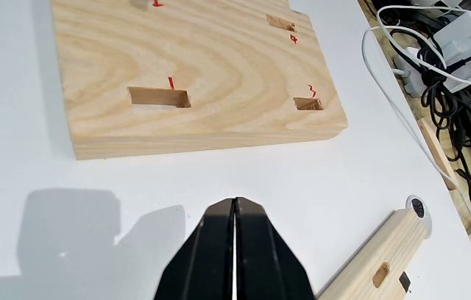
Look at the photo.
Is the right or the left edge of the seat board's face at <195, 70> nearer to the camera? the left edge
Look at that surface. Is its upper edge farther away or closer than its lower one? farther away
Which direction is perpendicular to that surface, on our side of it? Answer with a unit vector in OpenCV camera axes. (0.44, -0.41, -0.80)
